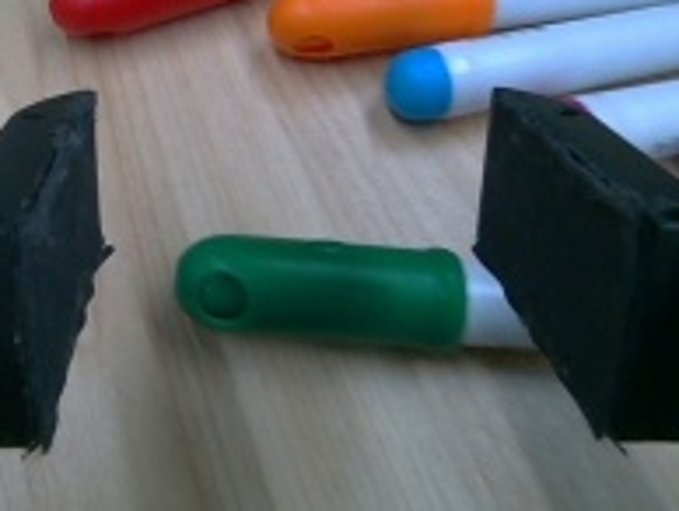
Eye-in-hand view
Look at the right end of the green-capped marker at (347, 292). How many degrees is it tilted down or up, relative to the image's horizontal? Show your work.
Ends: right (530, 304); left (176, 280)
Result: down by 4 degrees
